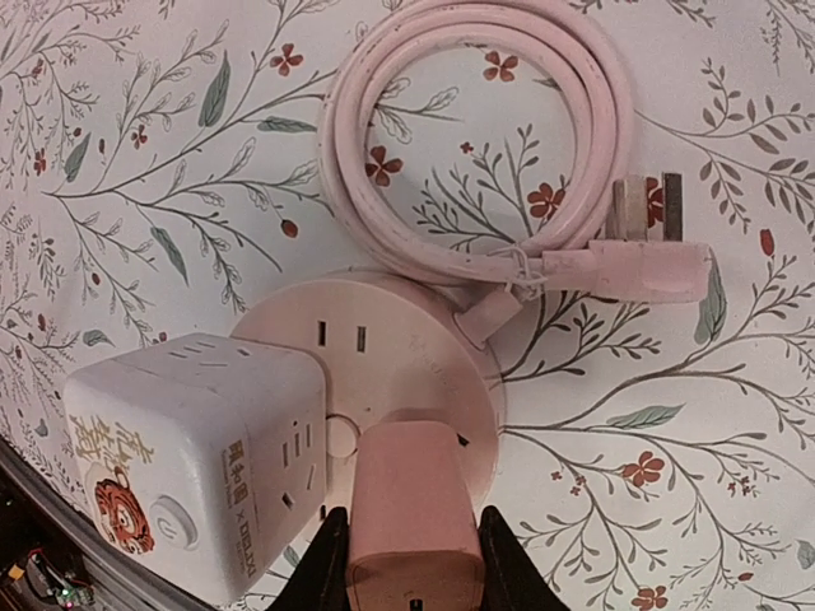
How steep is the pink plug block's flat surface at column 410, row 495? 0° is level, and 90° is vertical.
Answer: 83°
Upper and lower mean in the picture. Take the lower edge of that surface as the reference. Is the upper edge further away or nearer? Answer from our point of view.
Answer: further away
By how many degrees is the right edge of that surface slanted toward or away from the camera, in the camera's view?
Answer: away by 1°
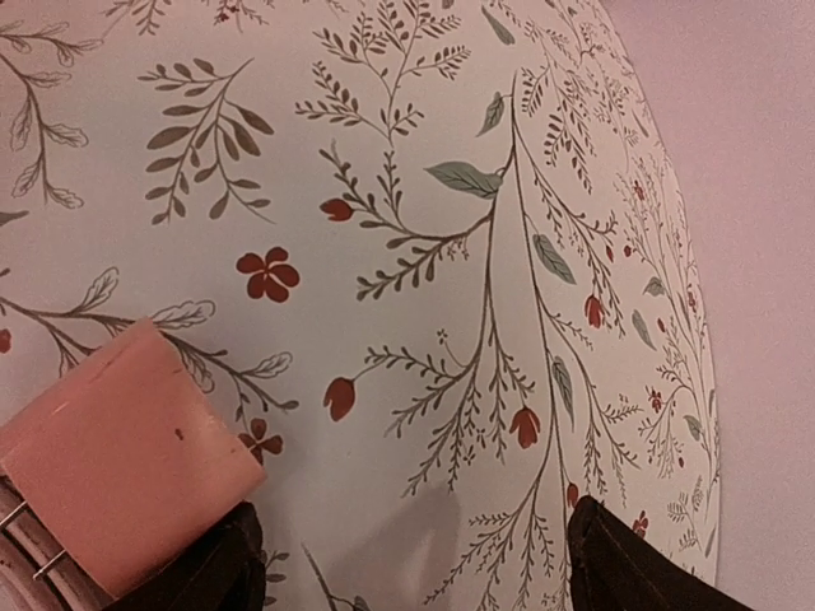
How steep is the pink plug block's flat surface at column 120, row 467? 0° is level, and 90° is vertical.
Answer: 3°
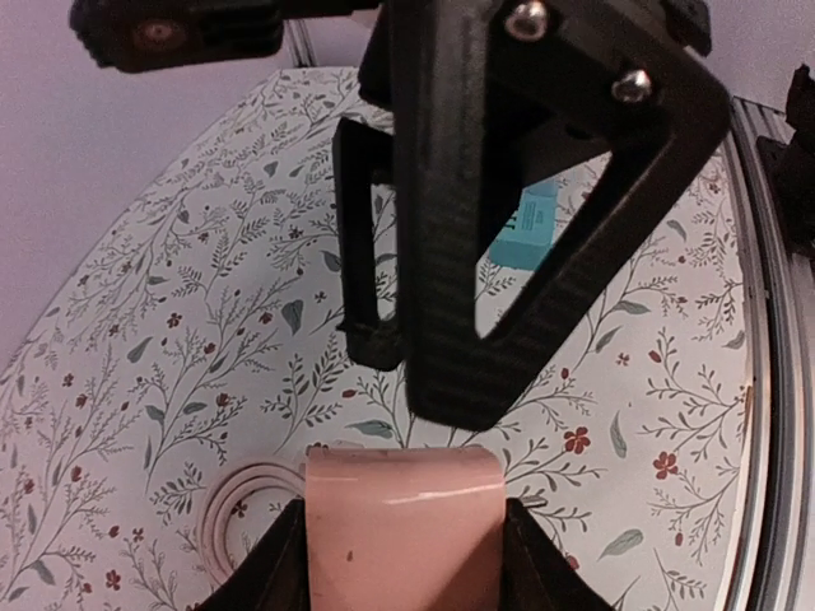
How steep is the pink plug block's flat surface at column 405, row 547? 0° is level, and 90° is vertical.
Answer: 32°
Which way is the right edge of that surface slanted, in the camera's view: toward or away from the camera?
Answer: away
